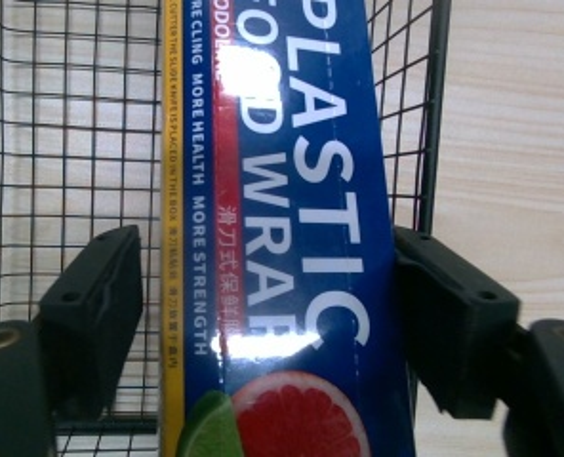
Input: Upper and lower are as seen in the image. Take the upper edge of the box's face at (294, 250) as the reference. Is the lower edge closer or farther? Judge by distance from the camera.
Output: Closer.
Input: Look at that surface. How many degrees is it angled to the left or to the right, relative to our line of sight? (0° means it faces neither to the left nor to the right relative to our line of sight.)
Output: 19 deg to the right.
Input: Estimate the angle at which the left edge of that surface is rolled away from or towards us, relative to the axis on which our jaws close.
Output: 9 deg towards us.
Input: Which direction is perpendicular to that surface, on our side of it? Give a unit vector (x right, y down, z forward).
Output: [0.30, -0.22, -0.93]
